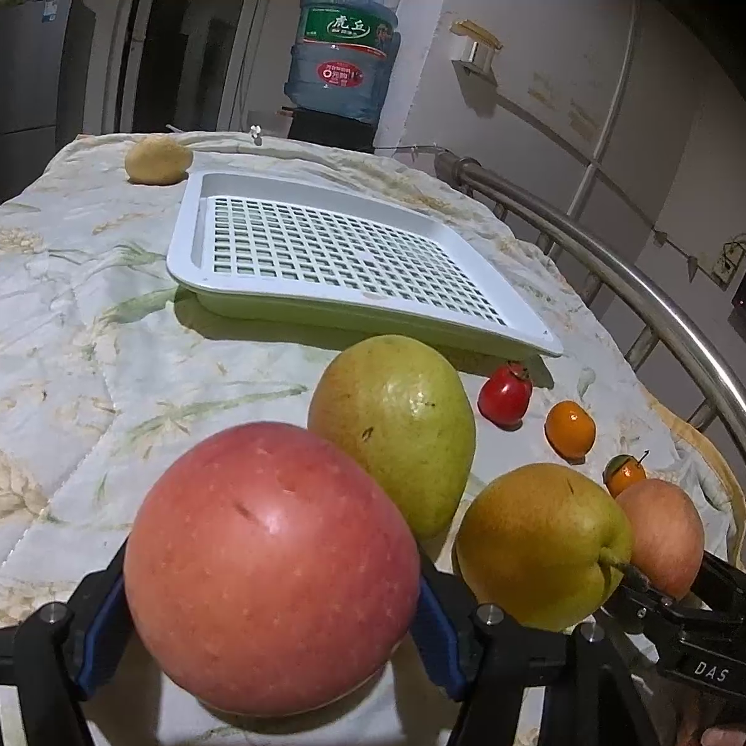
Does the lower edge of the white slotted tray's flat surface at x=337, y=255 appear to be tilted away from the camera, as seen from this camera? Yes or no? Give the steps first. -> Normal (right, down, forward): (0.38, -0.71, -0.59)
Result: No
